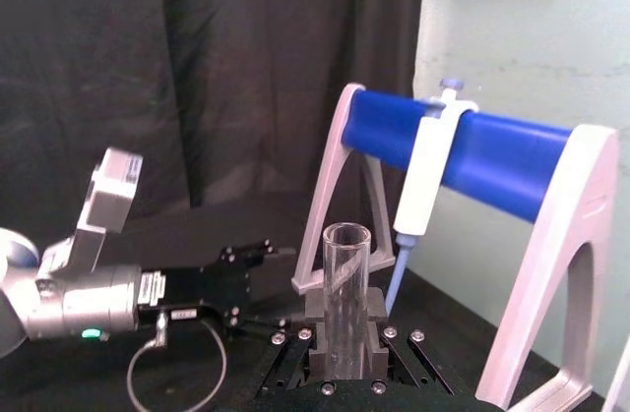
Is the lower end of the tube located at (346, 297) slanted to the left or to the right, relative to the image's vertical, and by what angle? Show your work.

Ends: lower (347, 379); upper (344, 223)
Result: 1° to the right

